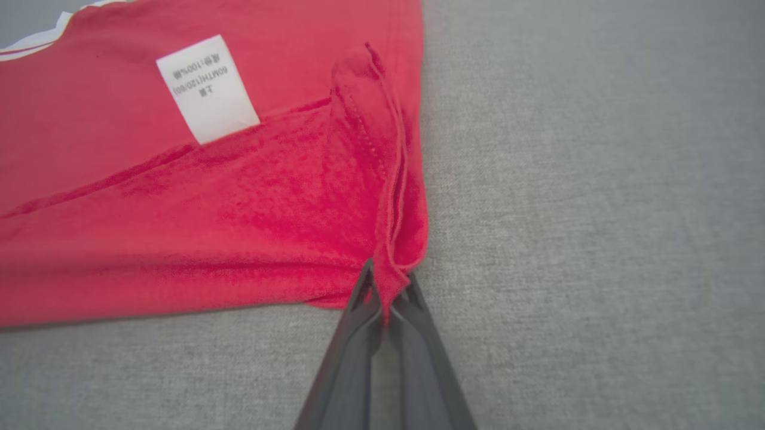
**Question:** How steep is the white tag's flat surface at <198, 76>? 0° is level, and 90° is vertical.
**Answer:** 63 degrees

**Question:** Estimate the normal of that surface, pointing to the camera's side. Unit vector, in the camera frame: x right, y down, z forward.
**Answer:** (0.29, 0.44, -0.85)

